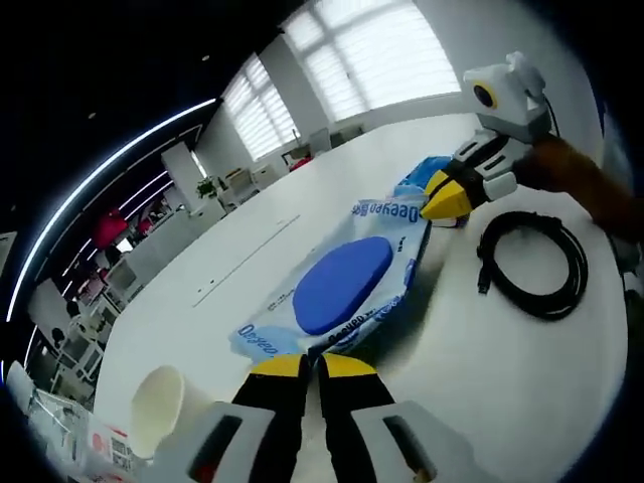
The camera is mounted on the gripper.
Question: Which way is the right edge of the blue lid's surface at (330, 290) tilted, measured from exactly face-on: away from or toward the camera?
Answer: Toward.

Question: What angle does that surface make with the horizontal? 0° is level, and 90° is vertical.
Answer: 2 deg.

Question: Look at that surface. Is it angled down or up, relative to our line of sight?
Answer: Up.

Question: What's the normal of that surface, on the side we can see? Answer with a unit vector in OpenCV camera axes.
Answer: [-0.39, -0.78, -0.49]

